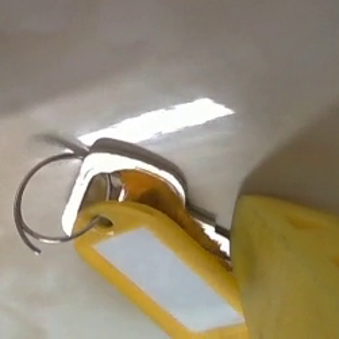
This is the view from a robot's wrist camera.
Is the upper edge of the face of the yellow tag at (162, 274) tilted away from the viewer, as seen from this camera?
No
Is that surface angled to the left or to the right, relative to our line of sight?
Left
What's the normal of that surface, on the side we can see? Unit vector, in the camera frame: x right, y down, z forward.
x=-0.21, y=0.62, z=-0.76
